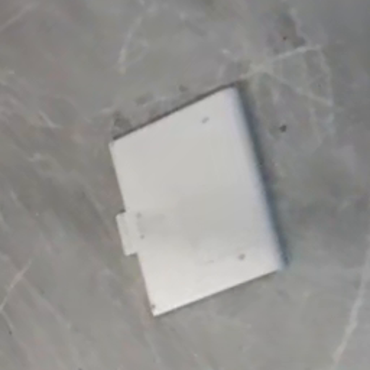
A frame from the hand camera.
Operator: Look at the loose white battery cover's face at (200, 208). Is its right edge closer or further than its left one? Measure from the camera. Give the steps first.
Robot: Normal (right, down, forward): (-0.22, -0.19, -0.96)
Result: Closer
